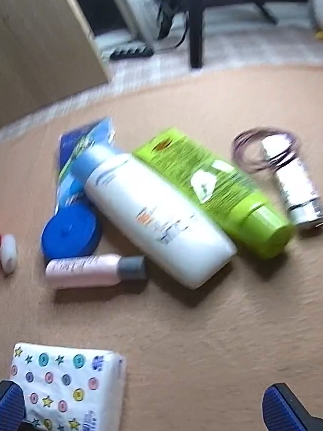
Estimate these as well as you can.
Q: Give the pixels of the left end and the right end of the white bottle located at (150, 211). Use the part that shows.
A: (81, 151) and (216, 274)
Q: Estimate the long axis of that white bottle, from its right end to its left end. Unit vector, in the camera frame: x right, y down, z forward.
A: (-0.63, -0.58, 0.51)
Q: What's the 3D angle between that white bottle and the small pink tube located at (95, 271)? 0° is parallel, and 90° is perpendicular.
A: 49 deg
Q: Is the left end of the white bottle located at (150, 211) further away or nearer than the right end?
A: further away
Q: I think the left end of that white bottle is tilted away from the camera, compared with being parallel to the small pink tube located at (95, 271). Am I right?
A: yes
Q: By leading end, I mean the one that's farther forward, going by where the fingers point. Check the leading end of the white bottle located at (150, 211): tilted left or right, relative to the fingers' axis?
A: left
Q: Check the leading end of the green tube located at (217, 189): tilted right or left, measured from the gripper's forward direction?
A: left
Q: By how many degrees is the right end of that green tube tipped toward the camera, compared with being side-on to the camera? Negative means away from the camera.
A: 47
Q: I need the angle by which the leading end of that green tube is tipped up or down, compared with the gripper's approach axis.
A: 36 deg up
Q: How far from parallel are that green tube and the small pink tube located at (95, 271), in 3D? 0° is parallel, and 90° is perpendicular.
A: 60 deg
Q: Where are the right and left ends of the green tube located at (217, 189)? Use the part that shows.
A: (282, 250) and (148, 133)
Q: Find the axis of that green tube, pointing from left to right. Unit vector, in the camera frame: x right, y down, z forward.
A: (0.43, 0.54, -0.72)
